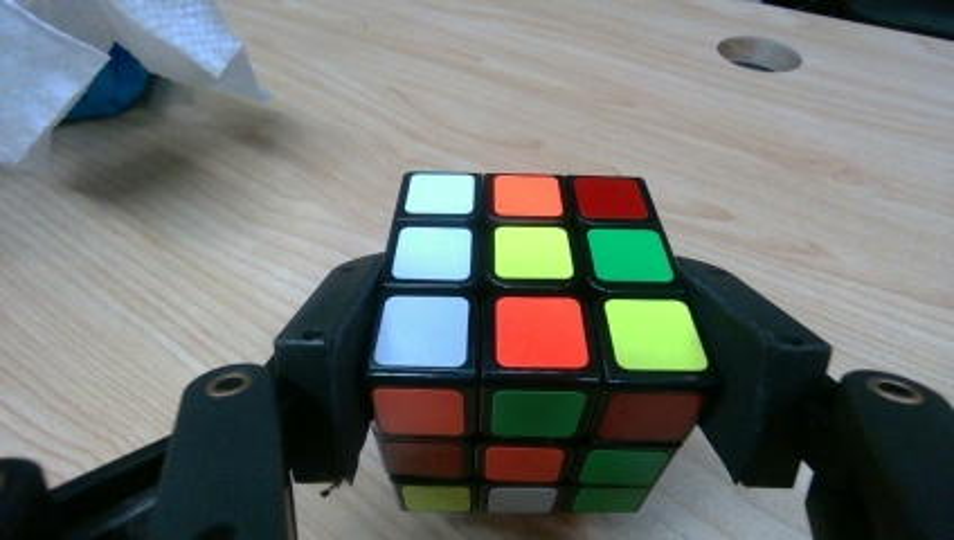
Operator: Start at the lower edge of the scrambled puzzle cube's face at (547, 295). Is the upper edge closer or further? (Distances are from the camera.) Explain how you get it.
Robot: Normal (right, down, forward): (0.01, -0.68, -0.73)
Result: further
